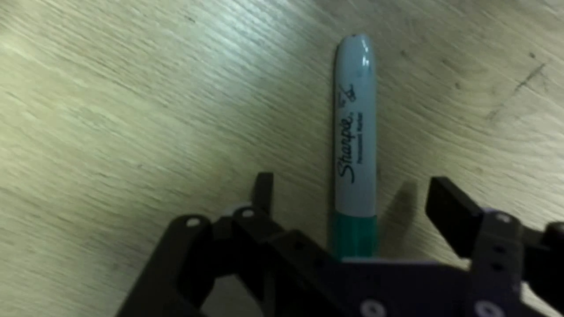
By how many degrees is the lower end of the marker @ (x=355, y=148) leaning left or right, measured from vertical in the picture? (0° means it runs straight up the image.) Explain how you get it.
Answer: Ends: lower (x=354, y=259); upper (x=356, y=34)
Result: 1 deg left
